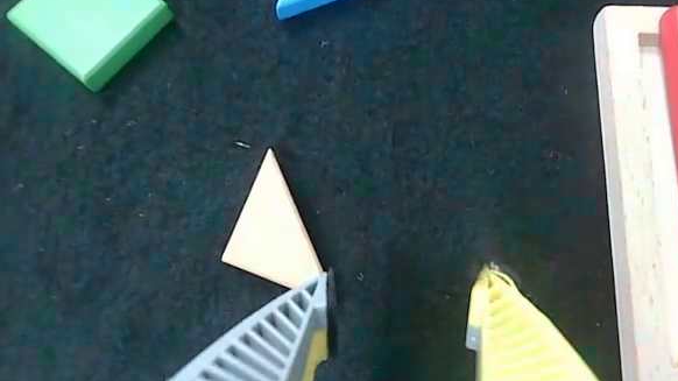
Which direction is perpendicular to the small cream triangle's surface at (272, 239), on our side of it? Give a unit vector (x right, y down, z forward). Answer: (-0.03, -0.24, -0.97)
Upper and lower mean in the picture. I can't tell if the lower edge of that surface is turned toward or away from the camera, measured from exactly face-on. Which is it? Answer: Toward the camera
